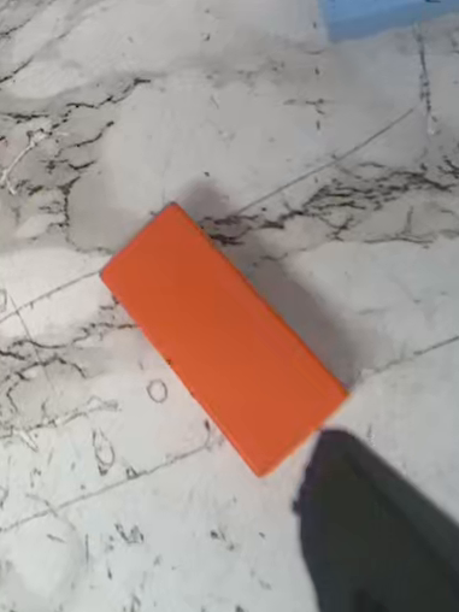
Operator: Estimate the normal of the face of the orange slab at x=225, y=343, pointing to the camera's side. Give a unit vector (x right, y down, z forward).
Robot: (-0.17, -0.09, -0.98)
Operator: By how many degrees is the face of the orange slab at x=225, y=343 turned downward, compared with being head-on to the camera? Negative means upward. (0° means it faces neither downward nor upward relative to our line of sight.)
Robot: -3
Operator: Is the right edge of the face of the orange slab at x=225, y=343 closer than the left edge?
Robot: yep
